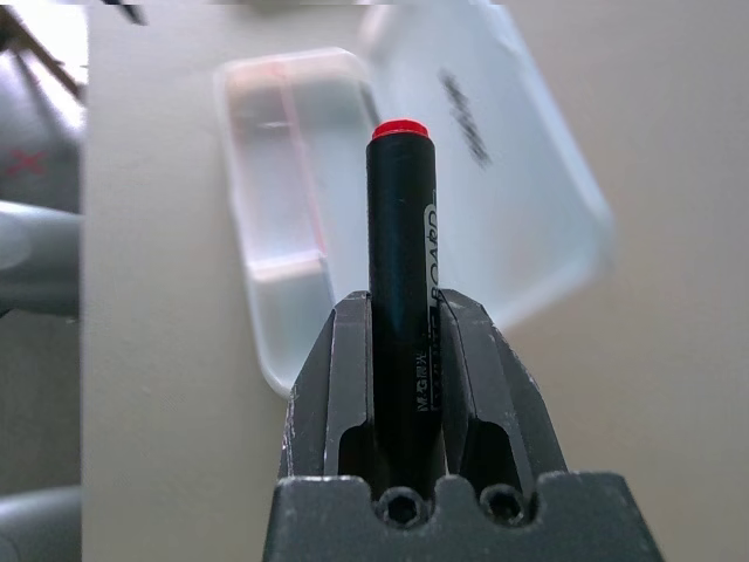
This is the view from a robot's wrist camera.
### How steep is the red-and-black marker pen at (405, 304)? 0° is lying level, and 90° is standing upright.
16°.

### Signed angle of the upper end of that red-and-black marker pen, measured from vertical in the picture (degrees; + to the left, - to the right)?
2

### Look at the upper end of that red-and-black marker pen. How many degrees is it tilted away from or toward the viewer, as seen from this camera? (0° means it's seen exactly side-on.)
5° away from the viewer.

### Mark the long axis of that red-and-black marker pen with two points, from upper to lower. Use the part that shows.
(399, 120) and (411, 495)

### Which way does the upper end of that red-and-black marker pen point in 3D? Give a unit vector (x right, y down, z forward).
x=-0.02, y=-0.99, z=0.13

